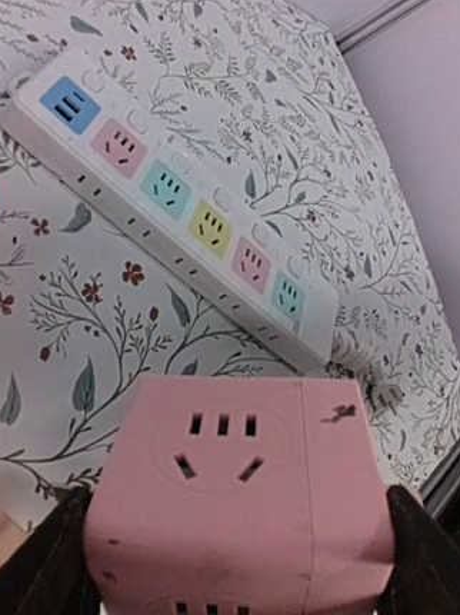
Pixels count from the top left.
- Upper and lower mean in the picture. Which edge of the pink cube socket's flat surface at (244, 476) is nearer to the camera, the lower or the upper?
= lower
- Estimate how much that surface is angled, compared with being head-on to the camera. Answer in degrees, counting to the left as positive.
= -3
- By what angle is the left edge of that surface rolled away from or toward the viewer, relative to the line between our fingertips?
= toward by 1 degree
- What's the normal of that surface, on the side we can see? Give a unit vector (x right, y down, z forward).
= x=0.02, y=-0.88, z=-0.48
